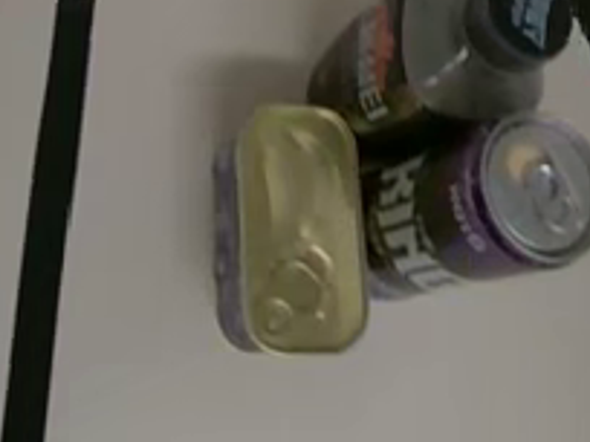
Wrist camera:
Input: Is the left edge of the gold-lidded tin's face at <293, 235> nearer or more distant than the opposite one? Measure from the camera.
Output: Nearer.
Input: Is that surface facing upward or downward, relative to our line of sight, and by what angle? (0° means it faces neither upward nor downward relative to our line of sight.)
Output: 6° up.
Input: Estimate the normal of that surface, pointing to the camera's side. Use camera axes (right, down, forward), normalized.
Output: x=0.29, y=-0.11, z=-0.95
